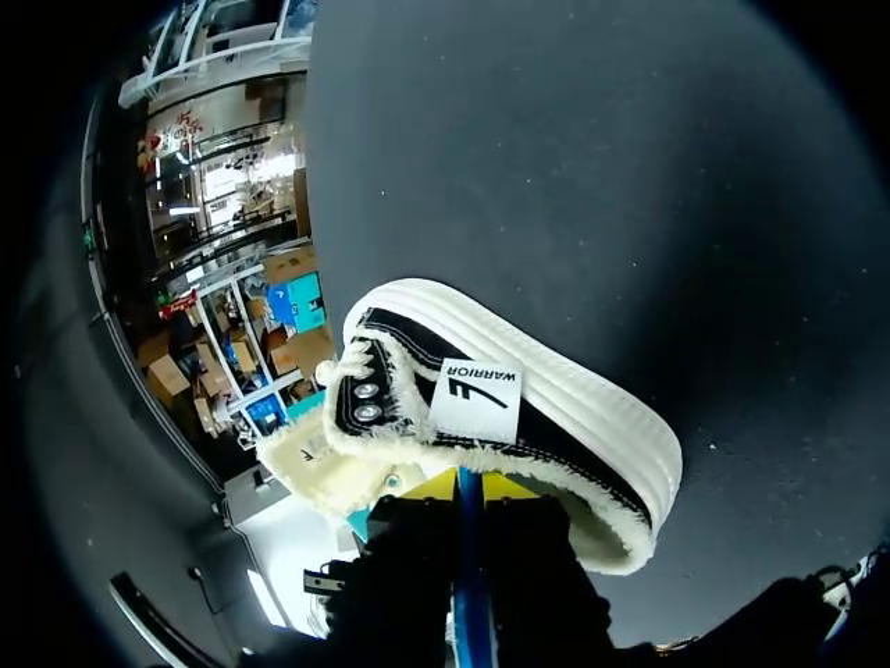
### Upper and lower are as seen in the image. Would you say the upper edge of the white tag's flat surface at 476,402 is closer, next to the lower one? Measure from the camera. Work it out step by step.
Normal (right, down, forward): (-0.14, -0.74, -0.66)
Result: No.

